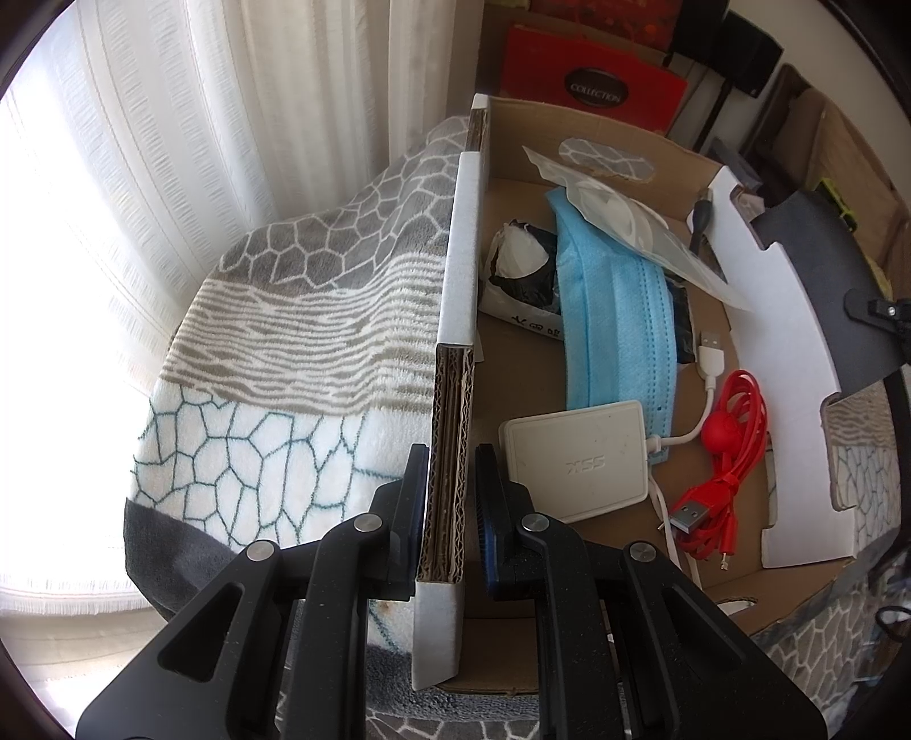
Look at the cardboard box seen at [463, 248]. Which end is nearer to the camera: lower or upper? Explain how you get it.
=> Ends: lower [453, 348]; upper [472, 150]
Axis, upper to lower (right, down, forward): x=-0.08, y=0.90, z=-0.42
Result: lower
